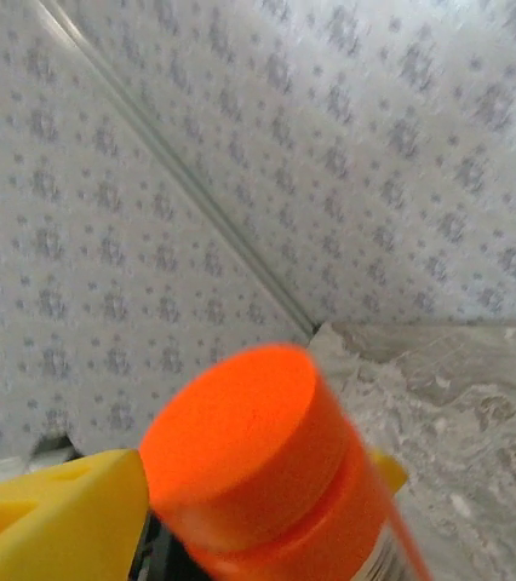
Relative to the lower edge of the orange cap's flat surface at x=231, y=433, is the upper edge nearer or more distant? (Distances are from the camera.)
More distant.
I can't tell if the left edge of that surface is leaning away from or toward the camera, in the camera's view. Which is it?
Away.
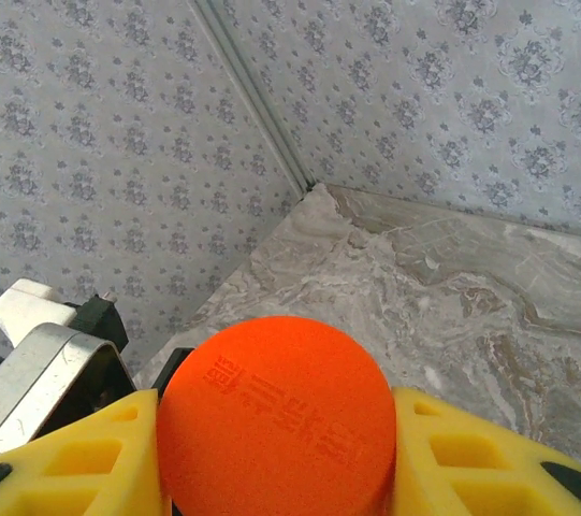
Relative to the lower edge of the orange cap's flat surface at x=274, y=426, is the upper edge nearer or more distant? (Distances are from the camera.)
More distant.
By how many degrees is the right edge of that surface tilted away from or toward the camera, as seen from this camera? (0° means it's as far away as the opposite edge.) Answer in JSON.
{"direction": "toward", "degrees": 2}
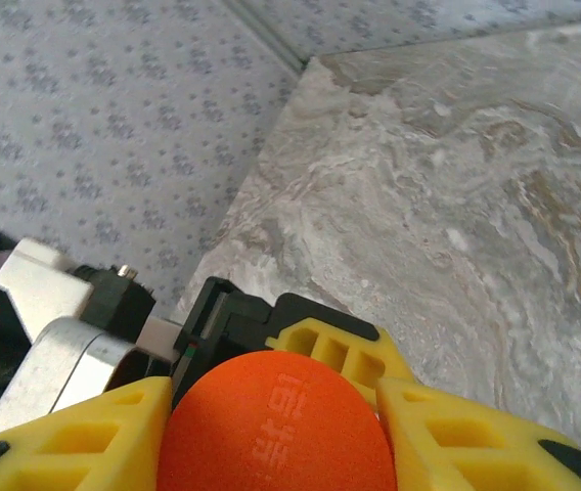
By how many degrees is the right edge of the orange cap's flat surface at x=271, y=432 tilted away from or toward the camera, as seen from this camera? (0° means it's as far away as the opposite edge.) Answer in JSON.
{"direction": "toward", "degrees": 5}
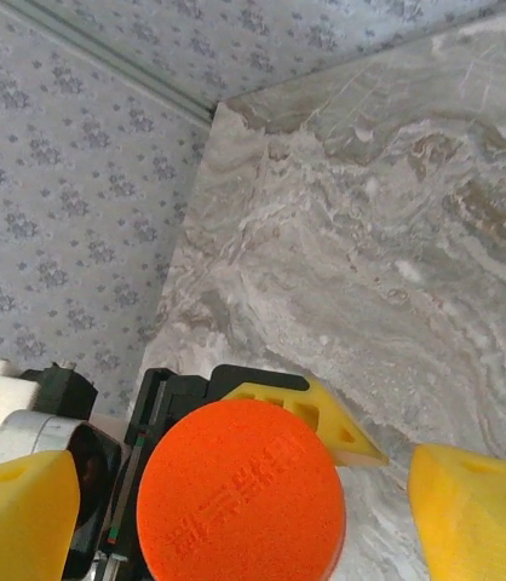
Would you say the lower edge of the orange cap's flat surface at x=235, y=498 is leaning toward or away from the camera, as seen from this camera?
Toward.
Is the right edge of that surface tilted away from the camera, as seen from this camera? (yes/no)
No.
